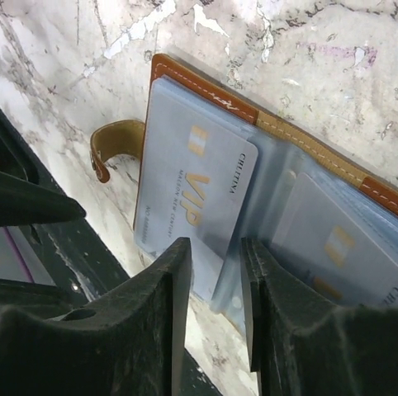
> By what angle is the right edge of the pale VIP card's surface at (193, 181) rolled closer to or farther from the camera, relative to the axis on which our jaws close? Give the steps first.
Normal (right, down, forward): (-0.69, 0.31, -0.65)
Line between the fingertips: (1.00, -0.01, -0.09)
Result: 39 deg closer.
